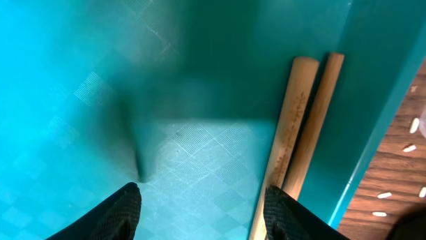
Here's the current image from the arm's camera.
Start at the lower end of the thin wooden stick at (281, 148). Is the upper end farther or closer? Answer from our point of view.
closer
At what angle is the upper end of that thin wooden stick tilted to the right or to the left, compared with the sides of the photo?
right by 18 degrees
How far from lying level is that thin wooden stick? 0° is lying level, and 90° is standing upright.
2 degrees
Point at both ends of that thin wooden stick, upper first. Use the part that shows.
(310, 57) and (250, 239)
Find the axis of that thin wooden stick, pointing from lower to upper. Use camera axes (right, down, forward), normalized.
x=0.12, y=-0.86, z=-0.51
